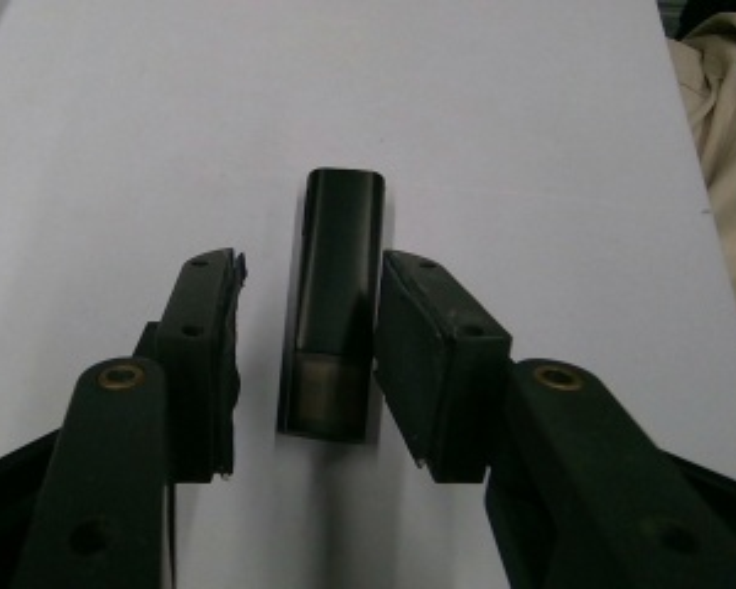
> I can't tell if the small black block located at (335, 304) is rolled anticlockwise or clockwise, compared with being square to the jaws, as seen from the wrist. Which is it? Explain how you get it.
Ends: upper (350, 169); lower (320, 439)
Axis, lower to upper (right, down, forward): x=0.08, y=-0.91, z=0.40
Fingers: x=-0.17, y=-0.30, z=0.94
Result: clockwise
